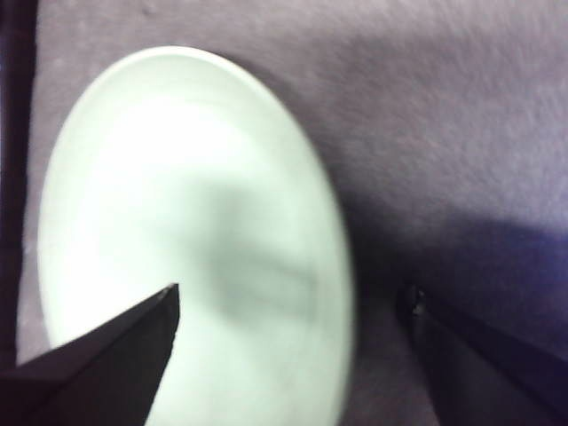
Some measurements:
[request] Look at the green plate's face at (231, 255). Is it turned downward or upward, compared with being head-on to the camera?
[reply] downward
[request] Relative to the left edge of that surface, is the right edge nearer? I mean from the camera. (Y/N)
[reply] Y
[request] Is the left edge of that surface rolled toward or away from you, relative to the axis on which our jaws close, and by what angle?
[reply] away from me by 35 deg
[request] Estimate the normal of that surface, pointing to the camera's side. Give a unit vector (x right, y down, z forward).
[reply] [-0.59, 0.10, -0.80]
